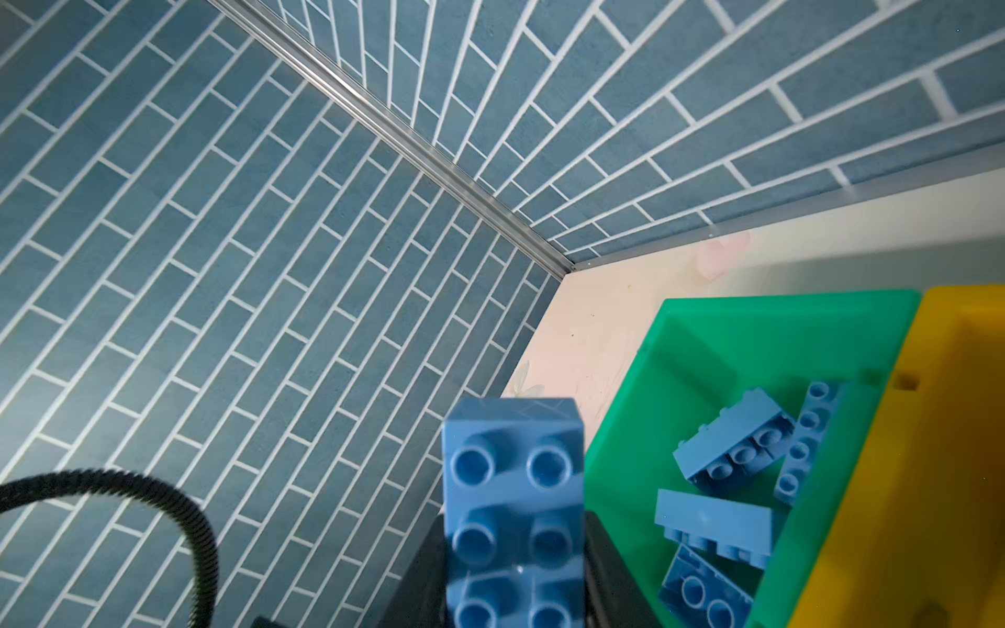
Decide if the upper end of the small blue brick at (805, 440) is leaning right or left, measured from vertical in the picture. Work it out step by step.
Ends: upper (829, 378); lower (782, 502)
Result: right
